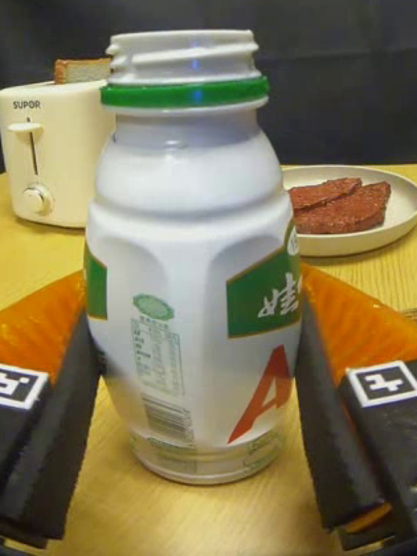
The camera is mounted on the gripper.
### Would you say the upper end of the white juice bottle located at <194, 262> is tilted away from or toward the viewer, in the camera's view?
toward the viewer

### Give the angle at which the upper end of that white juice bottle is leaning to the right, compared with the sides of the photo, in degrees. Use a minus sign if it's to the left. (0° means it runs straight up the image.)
-2

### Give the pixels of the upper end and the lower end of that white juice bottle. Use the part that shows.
<188, 30> and <205, 484>

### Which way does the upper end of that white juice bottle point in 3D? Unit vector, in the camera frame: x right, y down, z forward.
[-0.02, -0.90, -0.43]

